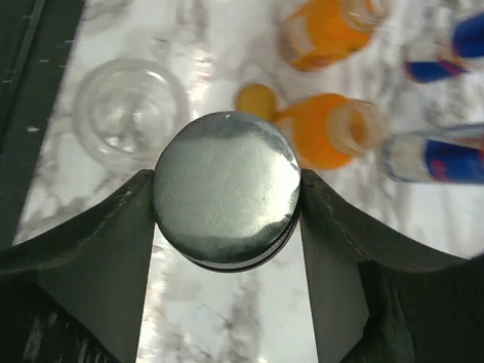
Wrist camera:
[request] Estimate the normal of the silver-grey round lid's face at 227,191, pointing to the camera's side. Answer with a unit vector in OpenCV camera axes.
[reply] [-0.07, -0.19, -0.98]
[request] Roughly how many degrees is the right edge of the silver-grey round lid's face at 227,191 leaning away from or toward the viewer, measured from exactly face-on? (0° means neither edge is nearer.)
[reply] 6 degrees toward
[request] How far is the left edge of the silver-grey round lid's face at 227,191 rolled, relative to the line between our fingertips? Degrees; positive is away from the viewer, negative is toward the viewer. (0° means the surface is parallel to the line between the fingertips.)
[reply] 3
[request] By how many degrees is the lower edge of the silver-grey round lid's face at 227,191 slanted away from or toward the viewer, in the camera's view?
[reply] 10 degrees toward
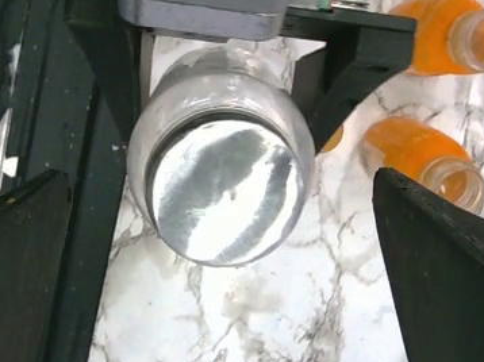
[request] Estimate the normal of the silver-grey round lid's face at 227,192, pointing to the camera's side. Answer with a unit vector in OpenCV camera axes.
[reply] [0.05, 0.32, -0.95]
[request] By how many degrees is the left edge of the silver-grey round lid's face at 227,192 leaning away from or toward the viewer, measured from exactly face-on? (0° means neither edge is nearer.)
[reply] 1 degree toward
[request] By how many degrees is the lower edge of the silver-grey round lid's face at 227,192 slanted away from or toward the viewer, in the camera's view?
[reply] 20 degrees away
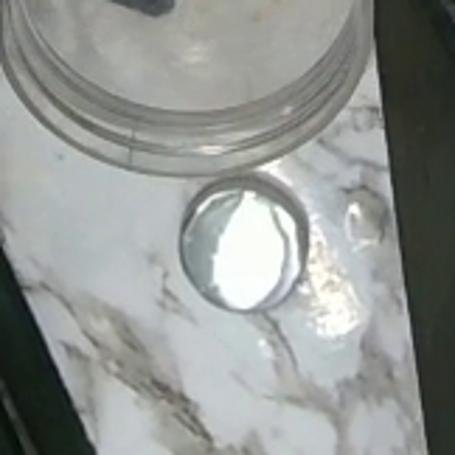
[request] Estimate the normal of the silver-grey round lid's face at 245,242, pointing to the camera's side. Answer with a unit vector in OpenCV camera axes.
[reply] [-0.17, 0.38, -0.91]
